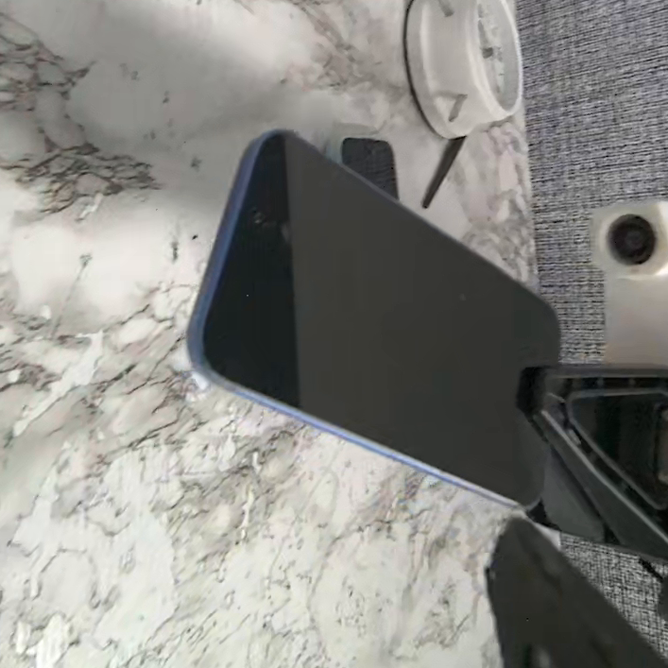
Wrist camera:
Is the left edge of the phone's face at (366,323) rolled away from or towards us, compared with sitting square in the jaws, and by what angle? Towards by 36°
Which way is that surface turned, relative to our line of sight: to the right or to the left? Right
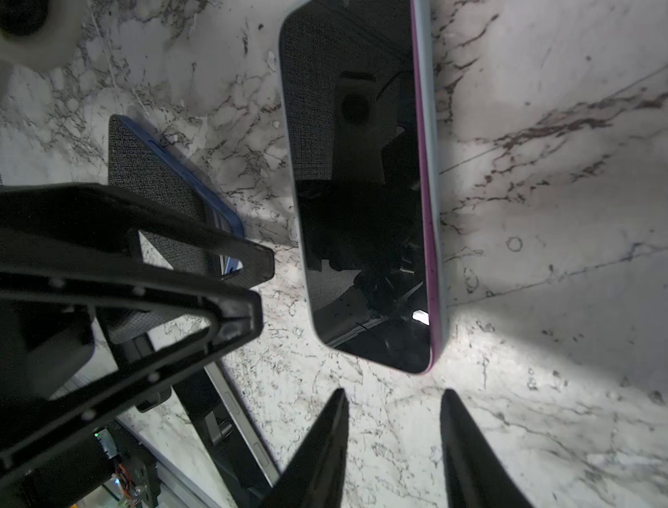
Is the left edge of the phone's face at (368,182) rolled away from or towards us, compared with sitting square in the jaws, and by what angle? Away by 29°
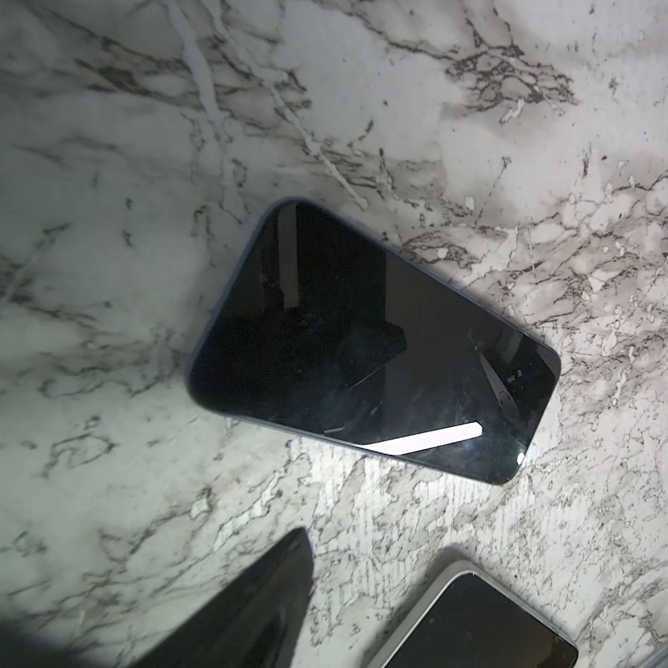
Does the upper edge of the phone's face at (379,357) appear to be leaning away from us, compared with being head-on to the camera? No
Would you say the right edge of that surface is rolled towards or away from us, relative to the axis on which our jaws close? Away
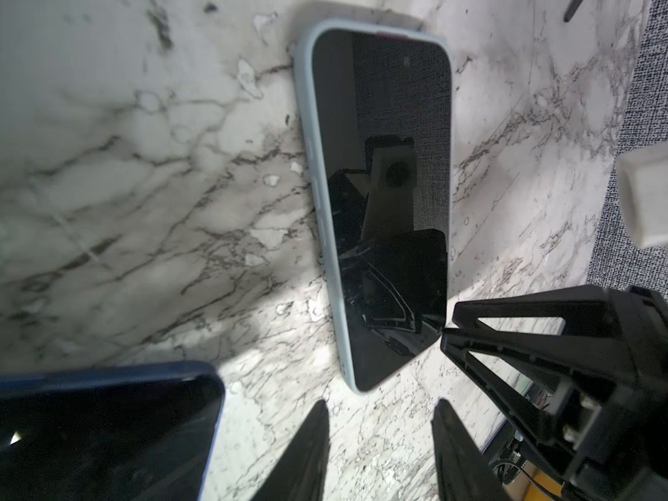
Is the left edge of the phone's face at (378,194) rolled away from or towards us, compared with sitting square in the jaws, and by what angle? Towards by 41°
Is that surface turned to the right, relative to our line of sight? Yes
